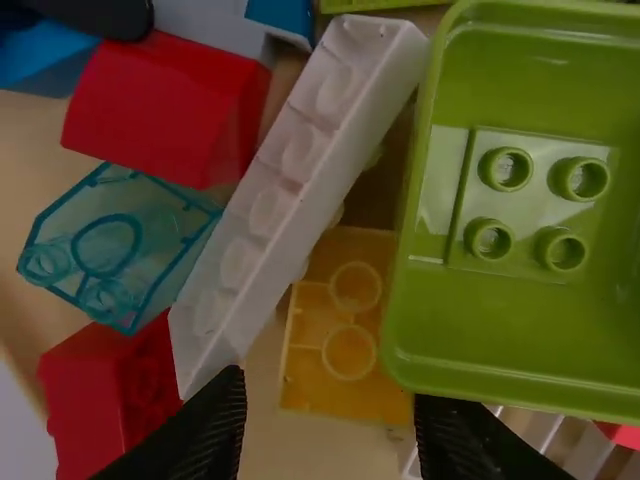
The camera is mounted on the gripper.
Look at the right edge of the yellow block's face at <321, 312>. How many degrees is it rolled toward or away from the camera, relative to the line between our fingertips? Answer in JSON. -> {"direction": "toward", "degrees": 4}
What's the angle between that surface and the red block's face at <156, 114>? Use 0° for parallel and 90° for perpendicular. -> 14 deg
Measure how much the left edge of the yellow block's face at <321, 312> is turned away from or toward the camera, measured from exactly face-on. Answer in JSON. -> {"direction": "away", "degrees": 5}
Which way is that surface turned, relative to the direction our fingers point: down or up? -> Up
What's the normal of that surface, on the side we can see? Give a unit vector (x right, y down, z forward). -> x=-0.09, y=-0.14, z=-0.99
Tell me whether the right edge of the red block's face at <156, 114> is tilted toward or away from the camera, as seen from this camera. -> Toward
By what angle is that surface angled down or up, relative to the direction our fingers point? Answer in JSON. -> {"direction": "up", "degrees": 19}
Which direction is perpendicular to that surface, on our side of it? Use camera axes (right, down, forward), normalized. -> x=-0.11, y=0.11, z=-0.99
